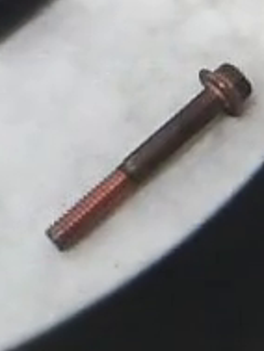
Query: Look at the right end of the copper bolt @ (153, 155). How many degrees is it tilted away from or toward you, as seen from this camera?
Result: Away from me by 9°
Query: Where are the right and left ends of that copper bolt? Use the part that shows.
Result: (242, 74) and (54, 244)
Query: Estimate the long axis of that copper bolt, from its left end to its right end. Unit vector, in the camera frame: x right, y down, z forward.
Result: [0.74, -0.66, 0.13]
